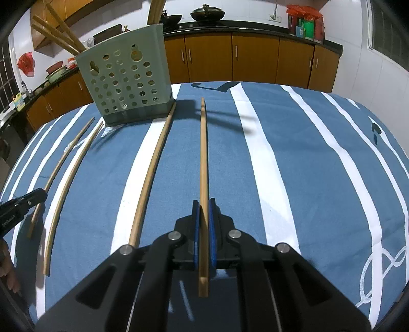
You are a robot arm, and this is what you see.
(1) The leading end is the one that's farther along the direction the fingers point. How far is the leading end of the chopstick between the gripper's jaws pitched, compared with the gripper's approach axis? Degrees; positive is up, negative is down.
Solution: 35
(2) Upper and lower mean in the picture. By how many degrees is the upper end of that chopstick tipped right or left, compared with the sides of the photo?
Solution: 0 degrees
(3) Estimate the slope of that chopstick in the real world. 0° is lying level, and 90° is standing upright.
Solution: 0 degrees
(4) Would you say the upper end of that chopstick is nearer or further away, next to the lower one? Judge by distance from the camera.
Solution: Further away
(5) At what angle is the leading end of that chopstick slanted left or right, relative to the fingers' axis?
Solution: 0 degrees
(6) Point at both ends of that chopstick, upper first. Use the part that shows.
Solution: (203, 97) and (204, 297)
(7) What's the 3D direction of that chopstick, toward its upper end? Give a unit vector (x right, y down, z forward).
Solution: x=-0.01, y=-0.77, z=0.64
